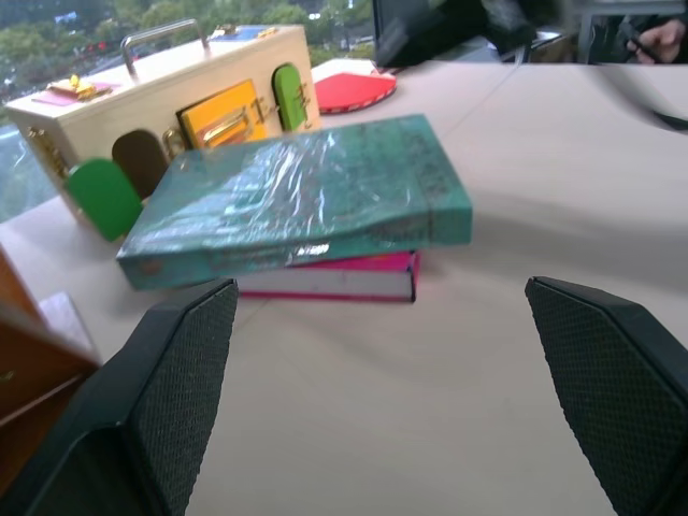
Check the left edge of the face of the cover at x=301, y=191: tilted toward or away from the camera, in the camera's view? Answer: Away.
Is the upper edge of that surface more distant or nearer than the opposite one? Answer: More distant.
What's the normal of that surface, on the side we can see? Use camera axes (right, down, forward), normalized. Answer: x=-0.13, y=-0.76, z=-0.63
